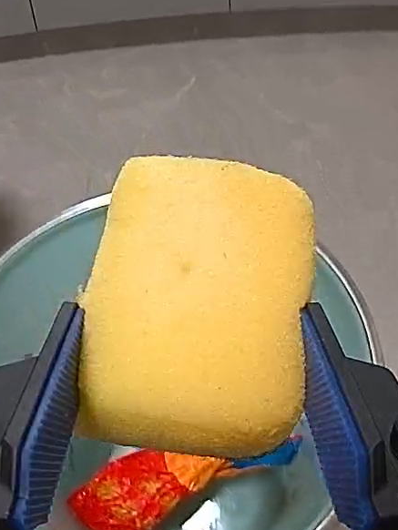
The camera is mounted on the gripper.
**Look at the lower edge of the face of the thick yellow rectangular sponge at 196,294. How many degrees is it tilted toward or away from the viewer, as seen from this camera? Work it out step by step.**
Normal (right, down, forward): x=-0.02, y=-0.52, z=-0.85
Result: 28 degrees toward the viewer

